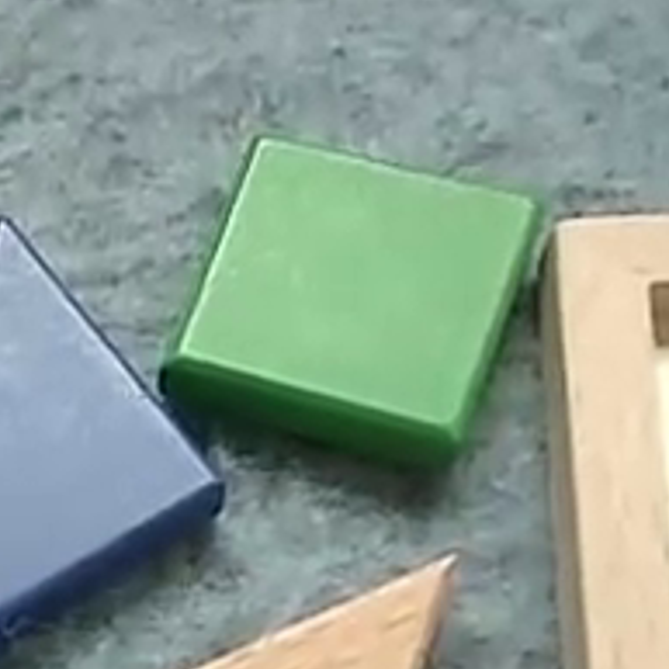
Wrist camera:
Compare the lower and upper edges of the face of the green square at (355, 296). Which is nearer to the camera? the lower edge
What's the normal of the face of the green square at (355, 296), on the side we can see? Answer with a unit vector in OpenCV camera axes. [0.13, -0.52, -0.84]
